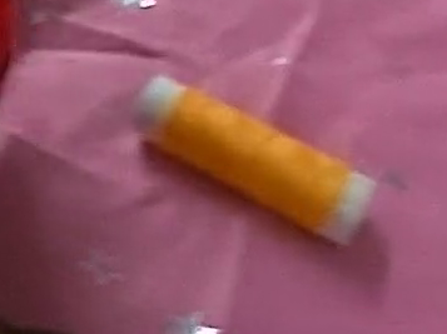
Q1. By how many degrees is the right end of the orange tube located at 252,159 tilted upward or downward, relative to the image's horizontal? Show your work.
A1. Ends: right 363,222; left 138,98
Result: Down by 29 degrees.

